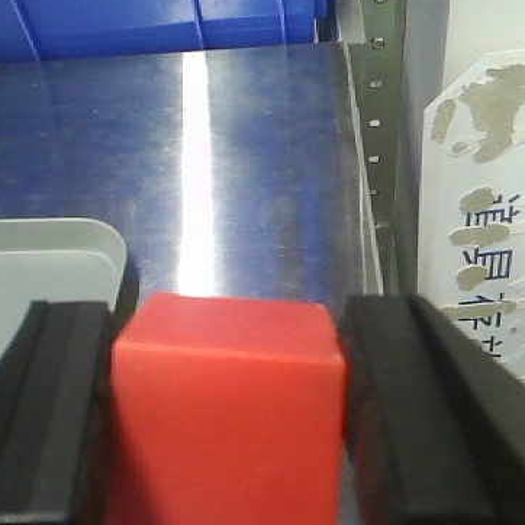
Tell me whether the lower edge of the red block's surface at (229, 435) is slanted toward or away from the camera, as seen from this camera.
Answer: Away
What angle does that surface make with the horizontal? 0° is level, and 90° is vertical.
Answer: 61°
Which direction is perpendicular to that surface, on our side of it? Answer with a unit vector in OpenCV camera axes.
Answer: x=0.04, y=0.31, z=-0.95
